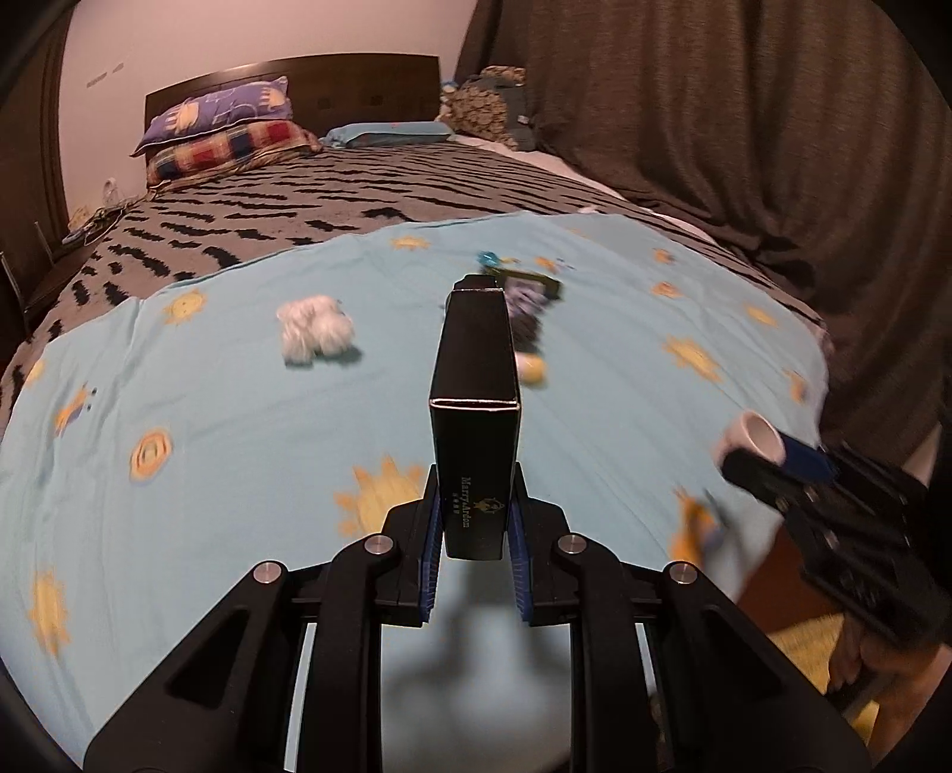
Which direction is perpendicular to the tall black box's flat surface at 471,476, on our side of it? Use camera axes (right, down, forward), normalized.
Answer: x=-0.10, y=0.58, z=-0.81
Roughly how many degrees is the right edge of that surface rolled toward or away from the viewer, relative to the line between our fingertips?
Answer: 6 deg toward
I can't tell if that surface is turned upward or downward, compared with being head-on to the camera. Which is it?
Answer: down
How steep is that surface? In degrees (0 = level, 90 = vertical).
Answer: 83 deg
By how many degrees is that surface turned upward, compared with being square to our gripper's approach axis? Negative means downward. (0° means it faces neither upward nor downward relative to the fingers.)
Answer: -20
